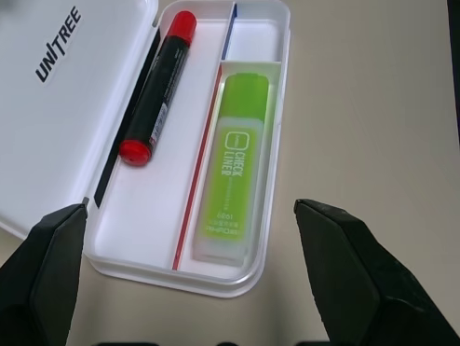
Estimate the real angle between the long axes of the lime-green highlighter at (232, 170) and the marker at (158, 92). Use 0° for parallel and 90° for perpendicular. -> 2°
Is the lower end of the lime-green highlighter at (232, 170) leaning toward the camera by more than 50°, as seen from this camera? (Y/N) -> N
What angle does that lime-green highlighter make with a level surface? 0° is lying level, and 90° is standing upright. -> 2°
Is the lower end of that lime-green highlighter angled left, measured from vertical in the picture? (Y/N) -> Y
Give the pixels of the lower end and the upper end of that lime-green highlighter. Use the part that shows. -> (218, 263) and (247, 73)
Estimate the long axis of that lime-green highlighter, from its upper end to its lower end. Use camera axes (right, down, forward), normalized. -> [-0.12, 0.83, -0.55]
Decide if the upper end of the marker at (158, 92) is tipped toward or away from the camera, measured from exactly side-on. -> away from the camera
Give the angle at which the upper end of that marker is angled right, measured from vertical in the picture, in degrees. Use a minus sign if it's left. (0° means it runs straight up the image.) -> 20
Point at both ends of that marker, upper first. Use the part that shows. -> (187, 11) and (131, 164)
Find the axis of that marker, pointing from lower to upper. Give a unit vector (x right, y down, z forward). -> [0.16, -0.81, 0.57]
